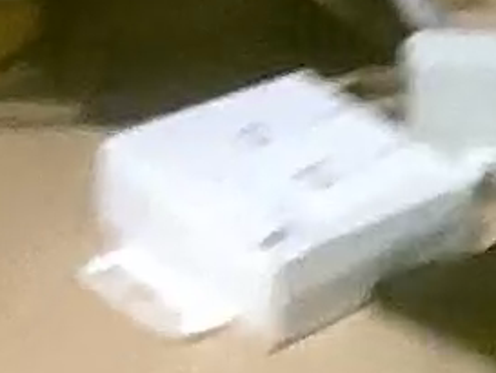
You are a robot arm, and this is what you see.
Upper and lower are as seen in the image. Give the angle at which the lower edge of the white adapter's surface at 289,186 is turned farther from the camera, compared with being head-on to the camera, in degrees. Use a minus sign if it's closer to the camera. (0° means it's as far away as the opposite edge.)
-58
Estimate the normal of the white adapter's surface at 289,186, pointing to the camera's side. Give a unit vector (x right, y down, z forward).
x=0.04, y=-0.85, z=-0.53
